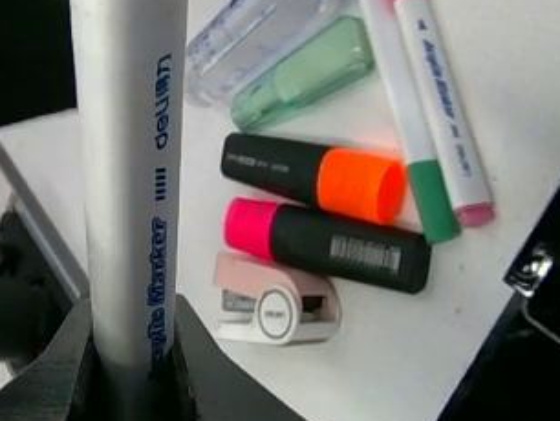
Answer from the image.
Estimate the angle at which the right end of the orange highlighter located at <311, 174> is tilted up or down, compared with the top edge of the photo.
down by 14°
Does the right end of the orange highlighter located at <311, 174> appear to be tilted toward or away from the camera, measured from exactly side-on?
toward the camera
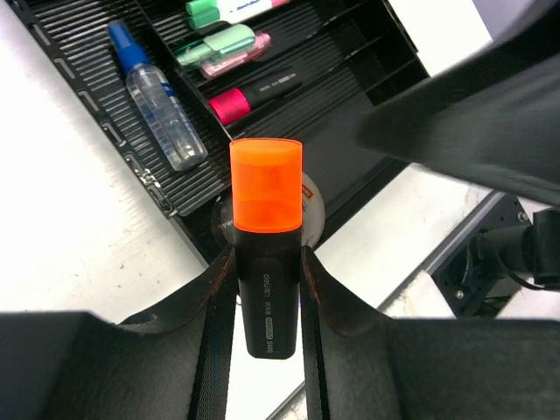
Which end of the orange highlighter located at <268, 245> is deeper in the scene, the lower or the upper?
the lower end
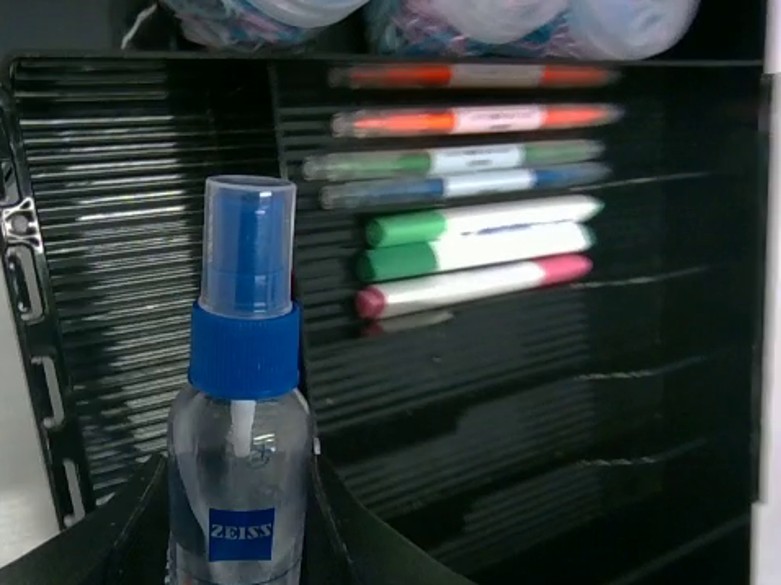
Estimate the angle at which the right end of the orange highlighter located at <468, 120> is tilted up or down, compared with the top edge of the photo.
up by 2°
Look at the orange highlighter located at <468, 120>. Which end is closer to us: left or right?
the left end
